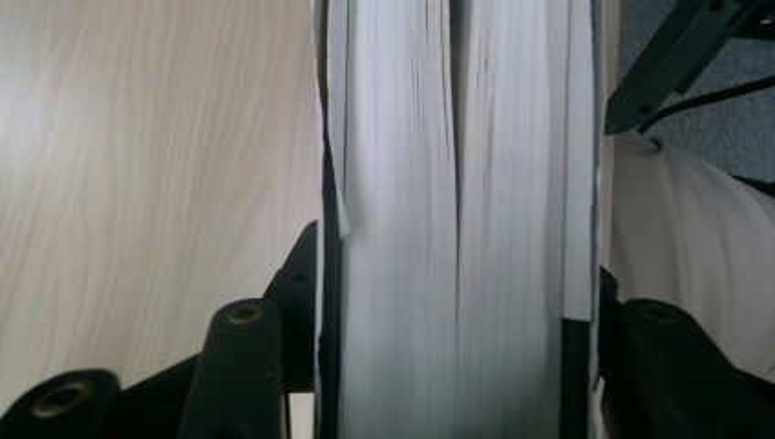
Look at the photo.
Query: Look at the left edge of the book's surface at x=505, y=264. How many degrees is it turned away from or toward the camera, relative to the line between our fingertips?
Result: away by 4 degrees
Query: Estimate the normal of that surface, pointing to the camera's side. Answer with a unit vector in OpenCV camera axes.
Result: x=-0.06, y=-0.07, z=-1.00
